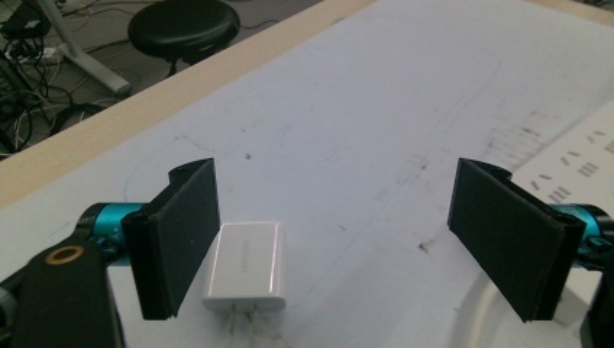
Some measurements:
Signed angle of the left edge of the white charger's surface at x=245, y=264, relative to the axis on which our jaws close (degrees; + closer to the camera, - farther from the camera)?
3
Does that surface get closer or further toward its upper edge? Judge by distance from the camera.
Further
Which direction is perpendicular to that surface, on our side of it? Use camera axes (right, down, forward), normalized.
x=0.05, y=-0.64, z=-0.77
